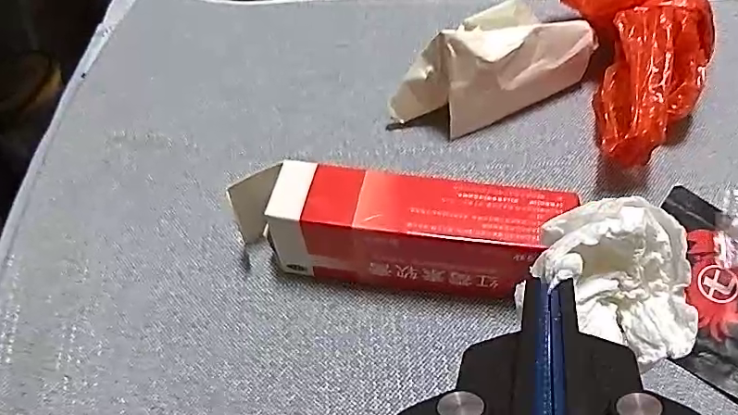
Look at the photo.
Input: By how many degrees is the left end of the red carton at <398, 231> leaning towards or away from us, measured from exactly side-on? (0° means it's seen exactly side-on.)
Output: Away by 7 degrees.
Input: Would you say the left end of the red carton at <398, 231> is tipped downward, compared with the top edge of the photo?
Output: No.
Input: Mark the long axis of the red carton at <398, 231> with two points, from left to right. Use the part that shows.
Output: <226, 201> and <573, 255>
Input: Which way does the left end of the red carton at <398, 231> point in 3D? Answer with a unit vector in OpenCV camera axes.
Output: x=-0.98, y=-0.15, z=0.17
